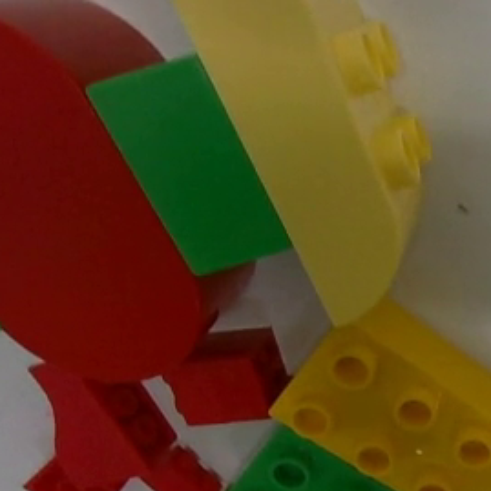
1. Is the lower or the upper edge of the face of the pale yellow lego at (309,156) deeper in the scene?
lower
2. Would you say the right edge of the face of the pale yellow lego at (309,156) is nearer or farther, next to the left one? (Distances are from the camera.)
nearer
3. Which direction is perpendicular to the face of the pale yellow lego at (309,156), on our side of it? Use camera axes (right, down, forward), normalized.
(-0.29, 0.37, -0.88)
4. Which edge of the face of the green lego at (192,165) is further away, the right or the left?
left
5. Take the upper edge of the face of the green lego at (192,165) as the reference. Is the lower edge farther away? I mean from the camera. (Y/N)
Y
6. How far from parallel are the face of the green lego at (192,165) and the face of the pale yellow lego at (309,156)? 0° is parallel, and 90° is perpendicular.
2 degrees
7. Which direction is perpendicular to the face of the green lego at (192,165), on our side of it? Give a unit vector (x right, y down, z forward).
(-0.27, 0.34, -0.90)
